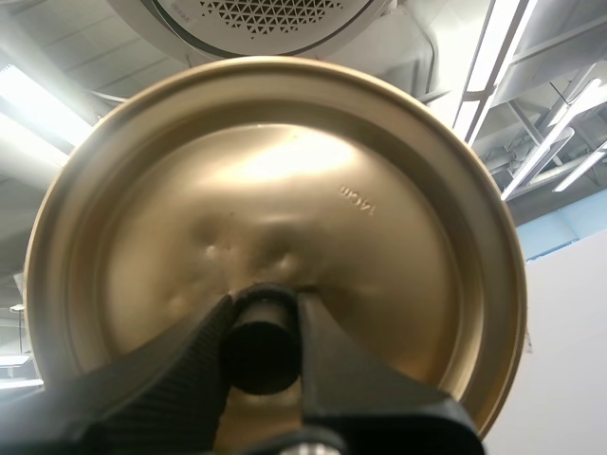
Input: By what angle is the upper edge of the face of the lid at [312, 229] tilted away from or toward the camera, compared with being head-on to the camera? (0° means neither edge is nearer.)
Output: 5° toward
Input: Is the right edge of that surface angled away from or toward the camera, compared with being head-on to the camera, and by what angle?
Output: 2° toward
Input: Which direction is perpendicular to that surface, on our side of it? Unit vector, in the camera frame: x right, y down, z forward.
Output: (-0.05, 0.08, -1.00)
